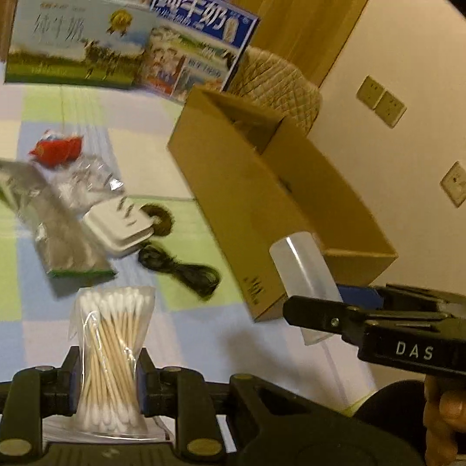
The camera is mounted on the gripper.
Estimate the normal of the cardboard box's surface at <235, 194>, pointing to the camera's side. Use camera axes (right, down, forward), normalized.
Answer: x=-0.78, y=-0.01, z=-0.63
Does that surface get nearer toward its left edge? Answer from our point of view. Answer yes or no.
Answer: no
